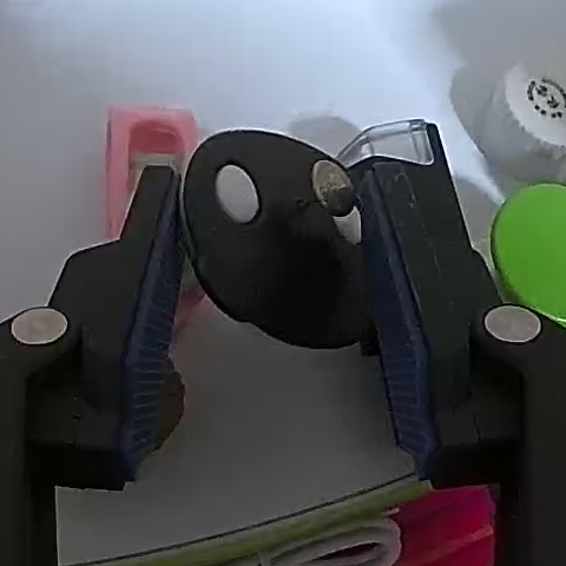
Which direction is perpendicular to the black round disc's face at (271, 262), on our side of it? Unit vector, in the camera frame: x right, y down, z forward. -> (0.33, 0.00, -0.95)
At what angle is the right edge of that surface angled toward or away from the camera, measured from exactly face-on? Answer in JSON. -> {"direction": "away", "degrees": 18}
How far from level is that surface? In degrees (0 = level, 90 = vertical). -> 22 degrees
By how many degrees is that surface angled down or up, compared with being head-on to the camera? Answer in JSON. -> {"direction": "up", "degrees": 2}
